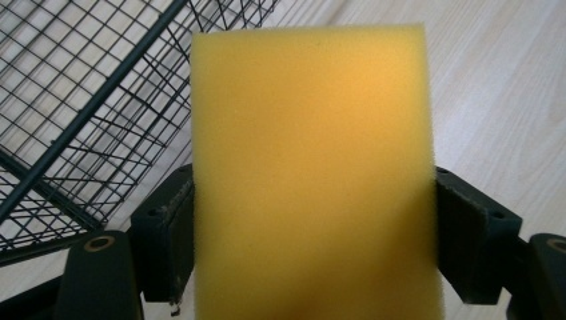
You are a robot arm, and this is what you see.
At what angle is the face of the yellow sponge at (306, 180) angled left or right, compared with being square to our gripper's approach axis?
left by 1°
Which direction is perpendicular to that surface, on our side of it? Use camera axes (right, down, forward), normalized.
x=-0.02, y=-0.02, z=-1.00
